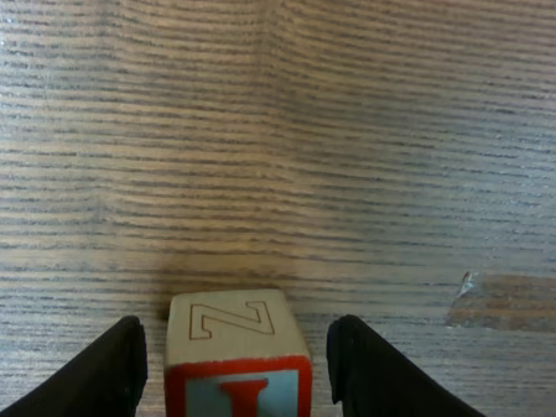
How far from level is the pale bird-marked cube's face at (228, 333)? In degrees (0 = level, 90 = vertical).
84°.
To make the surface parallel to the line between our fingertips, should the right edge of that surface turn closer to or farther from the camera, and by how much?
0°.
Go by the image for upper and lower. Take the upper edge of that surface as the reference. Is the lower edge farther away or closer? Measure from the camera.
Closer.
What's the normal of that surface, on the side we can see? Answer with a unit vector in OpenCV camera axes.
(0.03, -0.95, -0.32)
